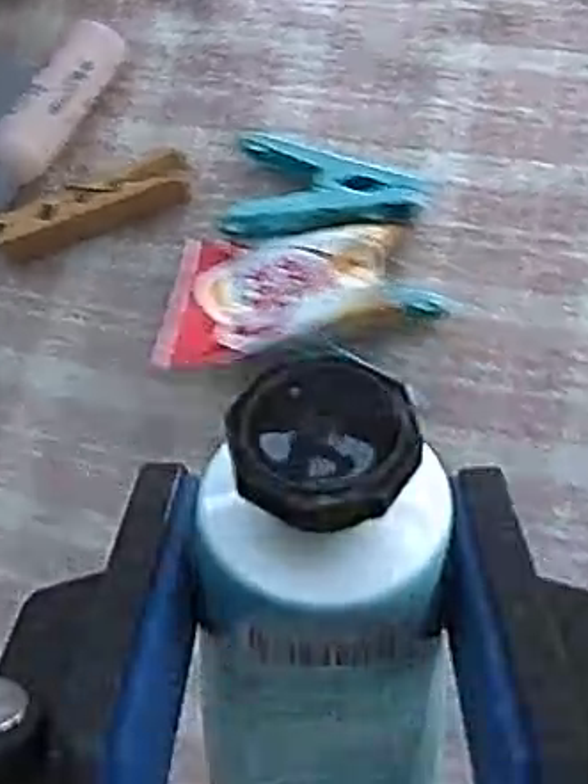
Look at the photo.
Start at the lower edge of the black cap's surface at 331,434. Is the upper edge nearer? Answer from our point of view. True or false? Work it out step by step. Normal (right, down, forward): [-0.01, -0.43, -0.90]
Result: false
